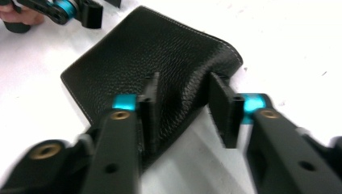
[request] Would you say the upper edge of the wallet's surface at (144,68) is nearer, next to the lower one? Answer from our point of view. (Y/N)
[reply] N
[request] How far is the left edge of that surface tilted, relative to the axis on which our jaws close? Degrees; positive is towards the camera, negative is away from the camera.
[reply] -17
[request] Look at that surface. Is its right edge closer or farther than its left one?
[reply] closer
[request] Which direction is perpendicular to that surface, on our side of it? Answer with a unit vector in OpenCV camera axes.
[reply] x=-0.28, y=-0.41, z=-0.87
